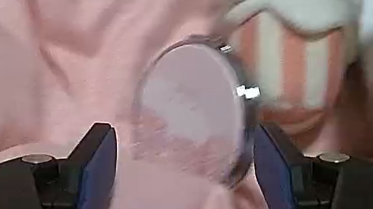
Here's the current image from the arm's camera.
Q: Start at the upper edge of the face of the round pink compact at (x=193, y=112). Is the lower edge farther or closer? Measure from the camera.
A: closer
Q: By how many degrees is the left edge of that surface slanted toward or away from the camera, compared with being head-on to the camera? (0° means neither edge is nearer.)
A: away from the camera by 44°
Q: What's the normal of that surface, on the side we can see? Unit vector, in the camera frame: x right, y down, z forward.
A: (-0.69, -0.23, -0.69)
